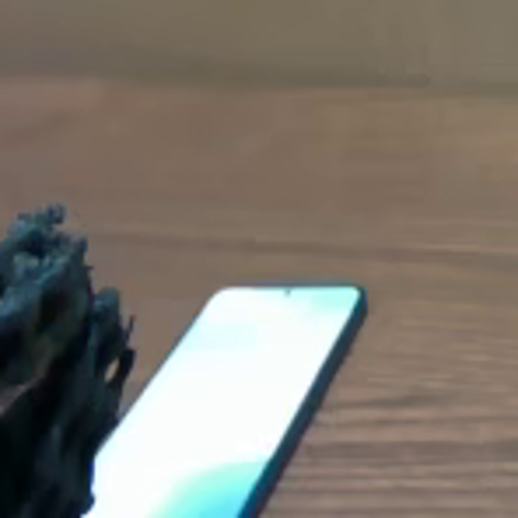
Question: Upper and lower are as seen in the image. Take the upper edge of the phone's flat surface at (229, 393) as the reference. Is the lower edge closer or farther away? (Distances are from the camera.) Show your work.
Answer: Normal (right, down, forward): x=-0.25, y=-0.82, z=-0.52
Result: Closer

